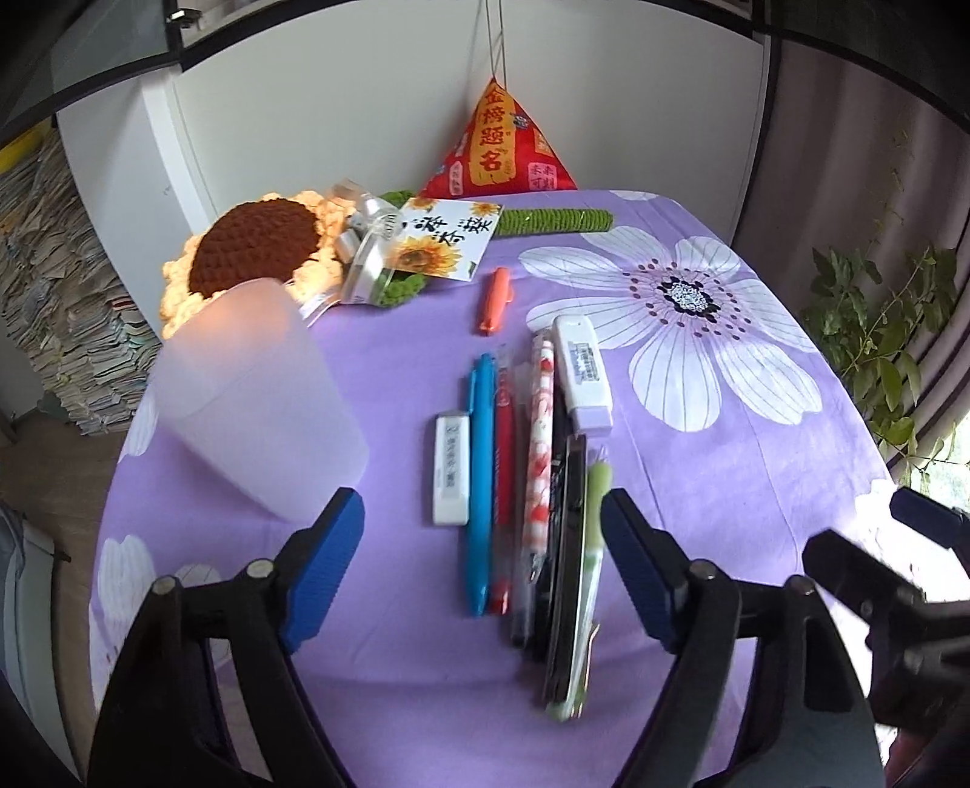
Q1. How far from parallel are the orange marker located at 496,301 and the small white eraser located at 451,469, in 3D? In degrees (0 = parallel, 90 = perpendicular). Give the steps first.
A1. Ends: lower 488,335; upper 504,267
Axis, upper to lower (right, down, forward): (-0.18, 0.82, -0.55)
Other ends: upper 451,412; lower 452,526
Other axis, lower to upper: (-0.05, -0.81, 0.58)
Result: 13°

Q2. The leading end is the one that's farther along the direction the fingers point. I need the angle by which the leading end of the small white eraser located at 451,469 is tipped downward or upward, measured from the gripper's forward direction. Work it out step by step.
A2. Ends: upper 451,412; lower 452,526
Axis, lower to upper (right, down, forward): (-0.05, -0.81, 0.58)
Fingers: (-0.01, -0.26, 0.97)
Result: Upward by 39°

